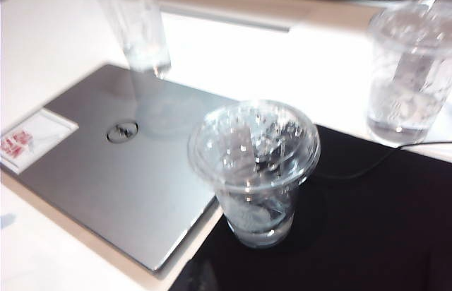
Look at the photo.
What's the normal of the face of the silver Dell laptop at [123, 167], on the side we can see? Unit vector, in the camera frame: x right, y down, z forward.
x=-0.14, y=-0.70, z=-0.70
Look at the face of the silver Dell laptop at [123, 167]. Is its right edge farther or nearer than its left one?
nearer
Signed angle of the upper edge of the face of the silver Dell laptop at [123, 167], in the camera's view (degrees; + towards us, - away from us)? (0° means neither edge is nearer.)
-45
